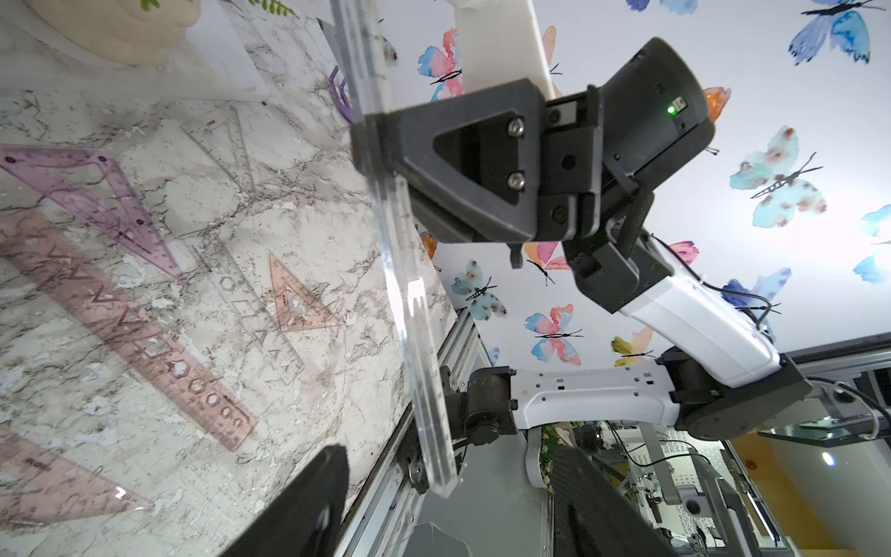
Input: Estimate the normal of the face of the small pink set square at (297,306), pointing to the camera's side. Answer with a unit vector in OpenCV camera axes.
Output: (0.85, -0.30, -0.44)
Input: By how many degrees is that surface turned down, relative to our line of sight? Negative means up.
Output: -18
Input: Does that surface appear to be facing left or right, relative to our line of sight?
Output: Right.
